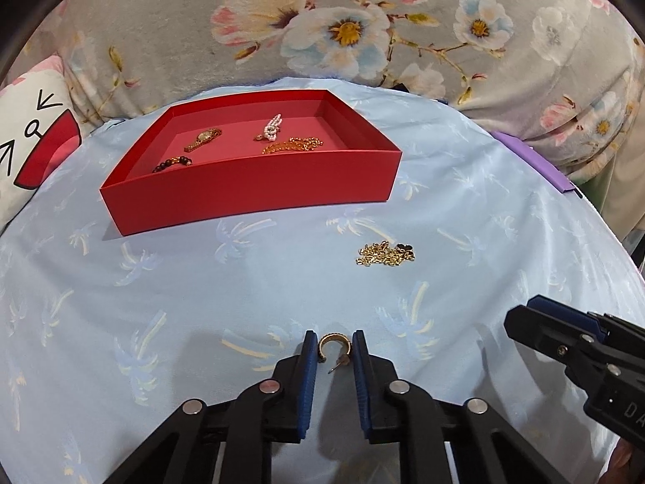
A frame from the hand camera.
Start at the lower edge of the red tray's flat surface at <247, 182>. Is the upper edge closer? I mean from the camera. Yes.
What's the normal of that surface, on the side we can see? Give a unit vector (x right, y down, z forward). x=0.24, y=0.70, z=-0.67
